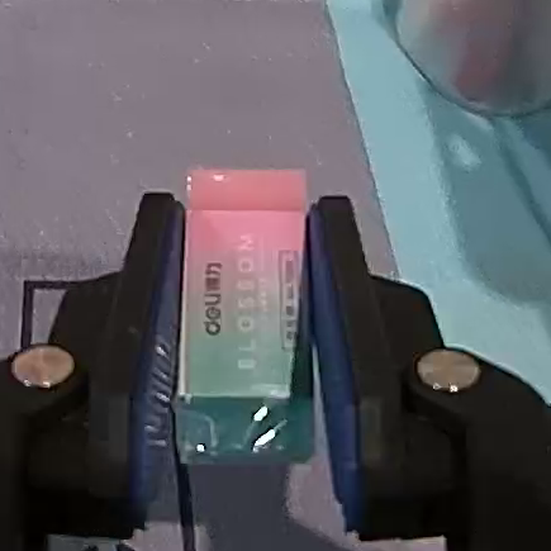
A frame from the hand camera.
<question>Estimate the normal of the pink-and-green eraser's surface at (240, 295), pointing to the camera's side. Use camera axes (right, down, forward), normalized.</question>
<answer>x=-0.02, y=-0.42, z=-0.91</answer>
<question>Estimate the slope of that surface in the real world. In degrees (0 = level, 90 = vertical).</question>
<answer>11 degrees</answer>
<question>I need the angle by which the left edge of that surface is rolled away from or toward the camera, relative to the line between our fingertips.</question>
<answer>away by 3 degrees</answer>
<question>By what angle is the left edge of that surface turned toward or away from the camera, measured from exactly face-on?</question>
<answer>away by 4 degrees</answer>
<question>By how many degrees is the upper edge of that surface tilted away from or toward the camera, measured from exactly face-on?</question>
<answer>away by 23 degrees</answer>
